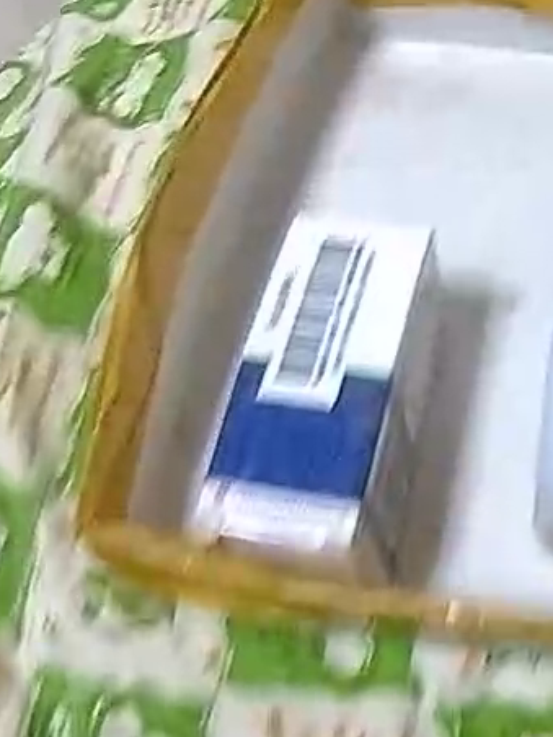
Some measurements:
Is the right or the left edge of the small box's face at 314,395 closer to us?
The right edge.
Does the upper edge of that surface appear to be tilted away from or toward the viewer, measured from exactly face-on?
Away from the viewer.
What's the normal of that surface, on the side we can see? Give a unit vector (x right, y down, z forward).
x=-0.25, y=-0.53, z=-0.81
